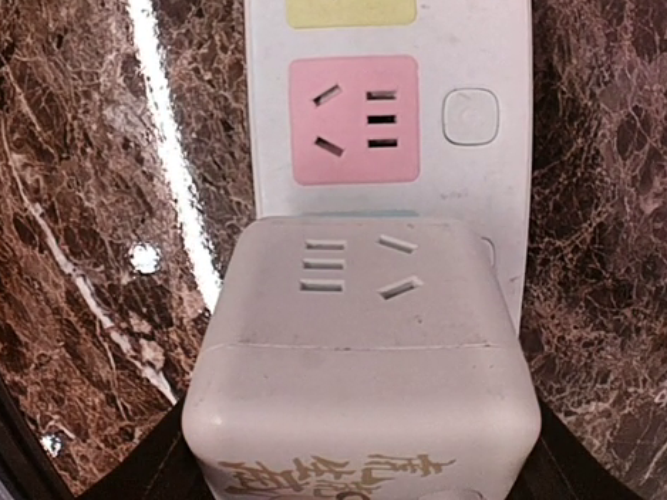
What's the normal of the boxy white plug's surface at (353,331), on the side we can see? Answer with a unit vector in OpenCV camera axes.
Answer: [0.00, -0.81, -0.58]
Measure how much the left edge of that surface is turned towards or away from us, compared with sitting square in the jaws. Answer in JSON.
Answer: {"direction": "towards", "degrees": 2}
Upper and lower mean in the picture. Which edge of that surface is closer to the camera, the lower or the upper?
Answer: Lower.
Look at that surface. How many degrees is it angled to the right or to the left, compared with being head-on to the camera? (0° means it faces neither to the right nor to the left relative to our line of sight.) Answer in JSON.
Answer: {"direction": "right", "degrees": 1}
